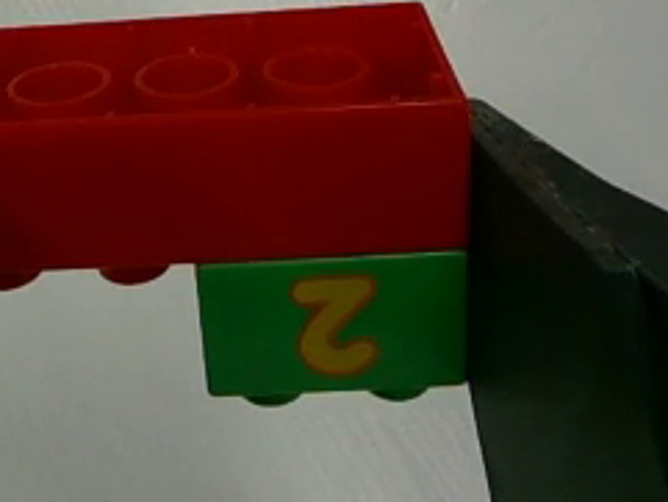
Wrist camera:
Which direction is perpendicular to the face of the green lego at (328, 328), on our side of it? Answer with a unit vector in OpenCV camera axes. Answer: (0.04, 0.54, -0.84)
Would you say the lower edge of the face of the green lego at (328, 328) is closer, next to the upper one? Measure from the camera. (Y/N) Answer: N
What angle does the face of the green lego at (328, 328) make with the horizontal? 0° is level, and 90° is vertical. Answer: 34 degrees
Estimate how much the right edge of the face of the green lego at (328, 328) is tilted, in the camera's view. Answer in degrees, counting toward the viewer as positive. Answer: -2
